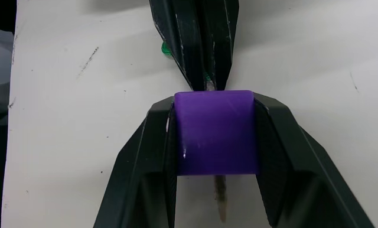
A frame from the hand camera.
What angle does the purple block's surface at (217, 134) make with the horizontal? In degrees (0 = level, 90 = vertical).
8 degrees
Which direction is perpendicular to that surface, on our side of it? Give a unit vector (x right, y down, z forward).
(-0.02, -0.13, -0.99)
